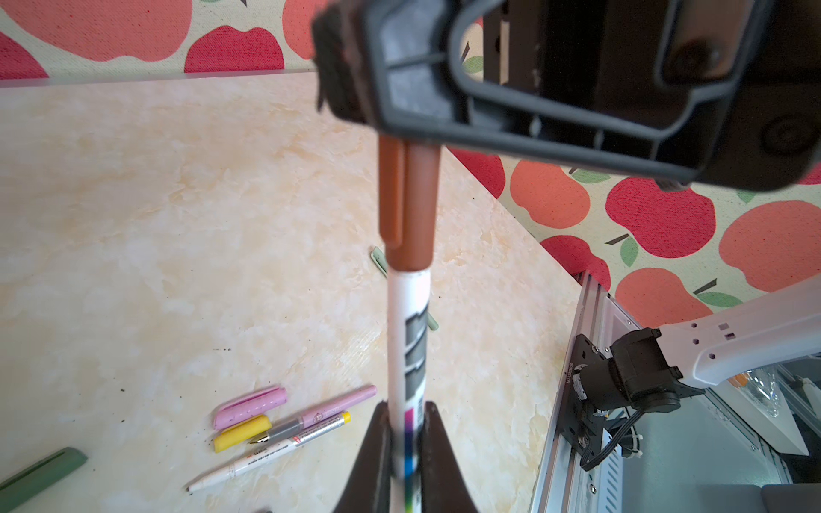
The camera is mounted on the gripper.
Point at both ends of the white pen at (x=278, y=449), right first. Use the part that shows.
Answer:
(x=350, y=415) and (x=186, y=491)
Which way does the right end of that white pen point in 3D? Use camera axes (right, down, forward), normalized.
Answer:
x=0.80, y=-0.11, z=0.59
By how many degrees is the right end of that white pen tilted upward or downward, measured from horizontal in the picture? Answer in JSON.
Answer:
{"direction": "up", "degrees": 25}
